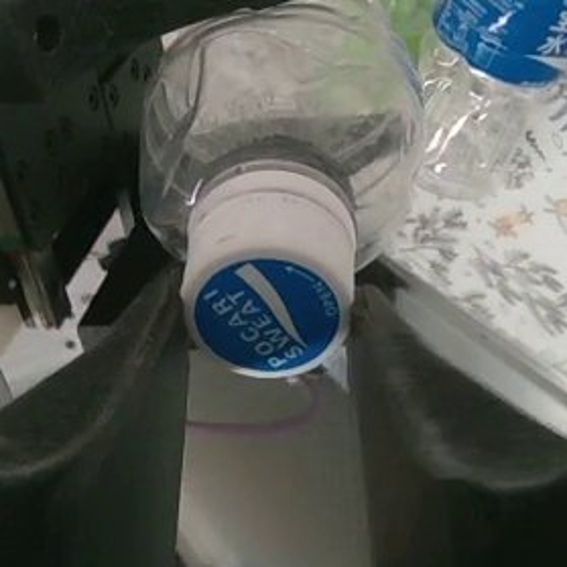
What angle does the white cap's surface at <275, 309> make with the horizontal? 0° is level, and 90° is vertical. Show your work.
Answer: Normal (right, down, forward): (-0.04, 0.57, -0.82)
Up: (-0.82, 0.28, -0.51)
Result: 52 degrees
